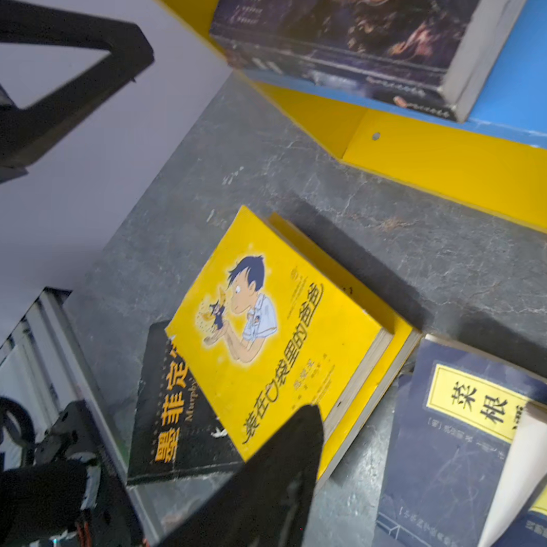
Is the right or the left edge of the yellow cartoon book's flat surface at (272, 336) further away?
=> left
